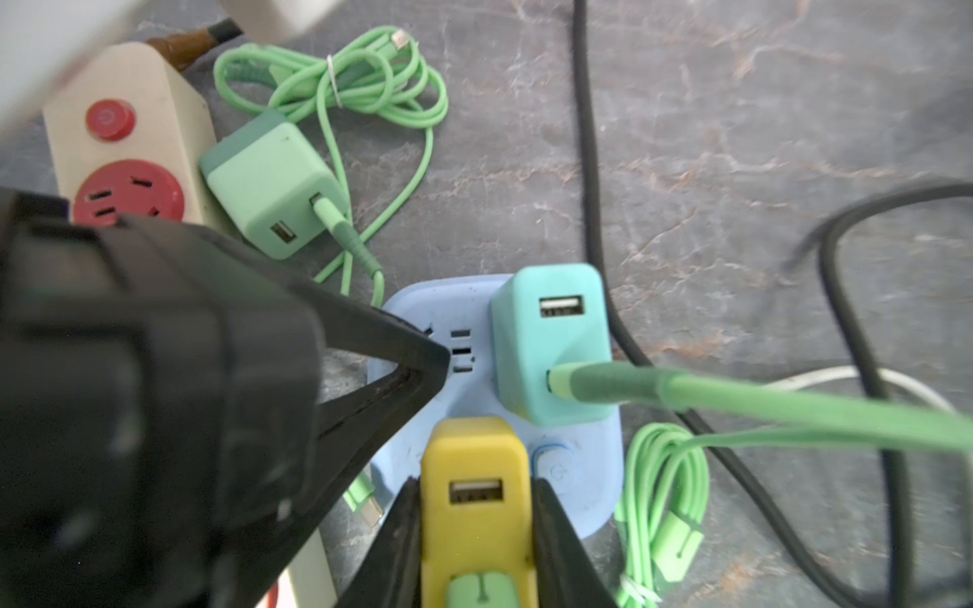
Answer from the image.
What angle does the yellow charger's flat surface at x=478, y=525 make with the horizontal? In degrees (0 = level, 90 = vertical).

7 degrees

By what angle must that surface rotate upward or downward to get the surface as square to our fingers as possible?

turn it 35 degrees down

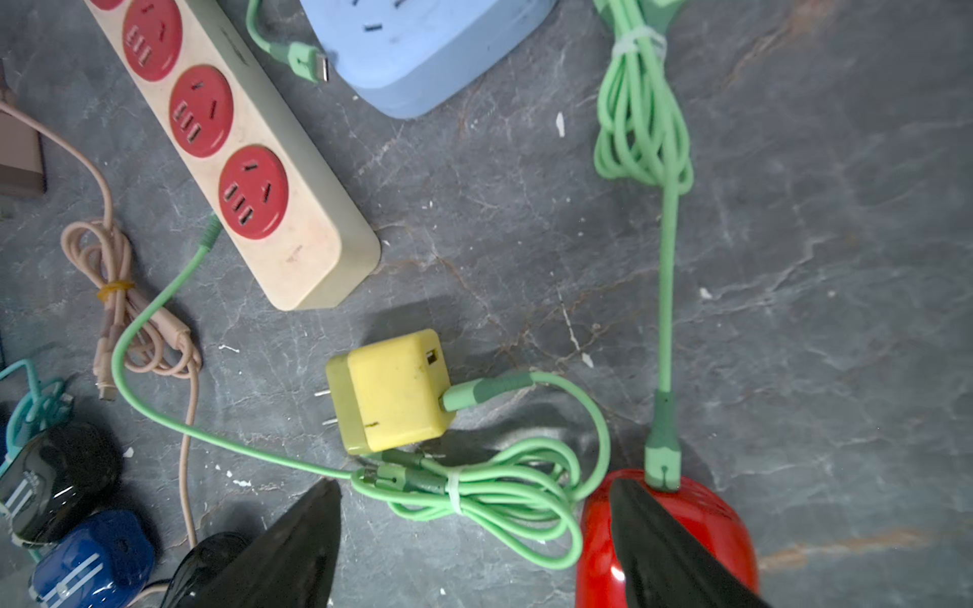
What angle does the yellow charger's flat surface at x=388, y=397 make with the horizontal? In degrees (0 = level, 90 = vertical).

1 degree

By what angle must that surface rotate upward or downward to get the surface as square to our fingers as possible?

turn it 24 degrees down

